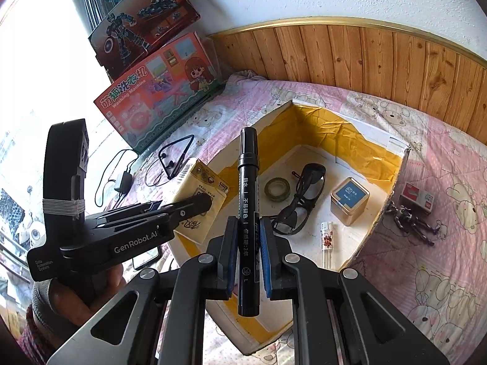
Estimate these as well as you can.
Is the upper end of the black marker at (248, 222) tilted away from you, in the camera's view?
yep
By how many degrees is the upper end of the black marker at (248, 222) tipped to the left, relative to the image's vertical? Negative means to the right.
0
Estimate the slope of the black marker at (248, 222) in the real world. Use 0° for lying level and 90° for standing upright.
14°
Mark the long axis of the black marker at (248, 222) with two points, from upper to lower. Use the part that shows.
(248, 126) and (248, 317)
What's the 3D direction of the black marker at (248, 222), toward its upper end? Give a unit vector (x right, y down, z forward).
(0.01, -0.93, 0.37)
